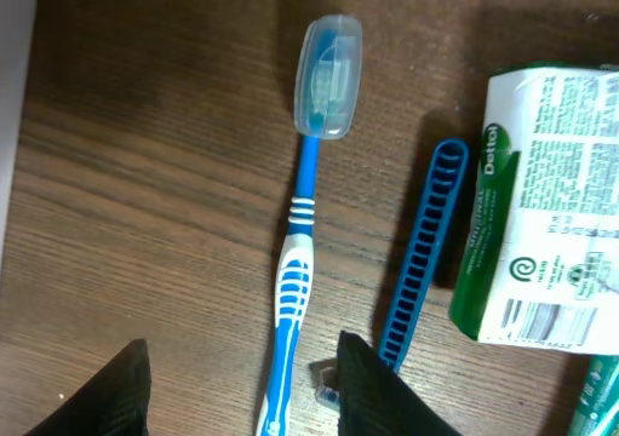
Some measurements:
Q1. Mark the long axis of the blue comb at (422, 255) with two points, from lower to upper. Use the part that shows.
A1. (386, 368) and (457, 139)

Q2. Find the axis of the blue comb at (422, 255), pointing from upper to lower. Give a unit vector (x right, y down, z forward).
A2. [-0.22, 0.96, 0.19]

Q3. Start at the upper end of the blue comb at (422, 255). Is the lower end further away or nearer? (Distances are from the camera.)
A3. Further away

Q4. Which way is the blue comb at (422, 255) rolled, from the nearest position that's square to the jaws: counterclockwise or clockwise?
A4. Clockwise

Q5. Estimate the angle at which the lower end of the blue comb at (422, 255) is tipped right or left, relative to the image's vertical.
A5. 17° left

